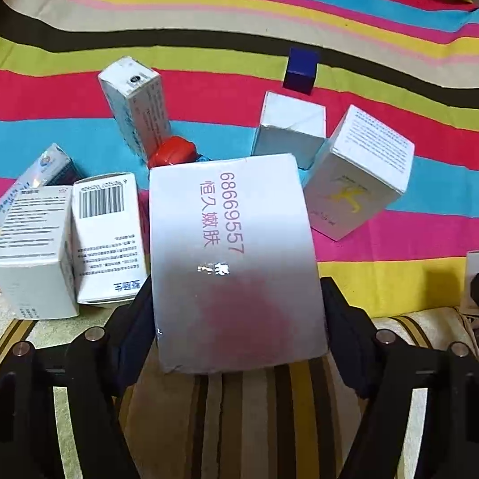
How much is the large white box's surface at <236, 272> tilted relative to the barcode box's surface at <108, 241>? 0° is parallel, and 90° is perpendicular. 6 degrees
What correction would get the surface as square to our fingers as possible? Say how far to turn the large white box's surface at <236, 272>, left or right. 0 degrees
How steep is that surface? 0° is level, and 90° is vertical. 7 degrees
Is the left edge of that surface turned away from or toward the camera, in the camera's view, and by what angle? 0 degrees
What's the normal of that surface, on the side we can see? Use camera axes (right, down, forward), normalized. [0.01, -0.25, -0.97]
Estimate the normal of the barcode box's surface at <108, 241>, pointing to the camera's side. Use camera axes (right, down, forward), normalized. [0.12, -0.27, -0.96]
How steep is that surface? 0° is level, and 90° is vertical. 1 degree
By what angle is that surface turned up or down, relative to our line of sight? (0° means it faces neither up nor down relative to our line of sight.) Up by 16 degrees
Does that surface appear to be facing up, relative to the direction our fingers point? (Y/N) Y
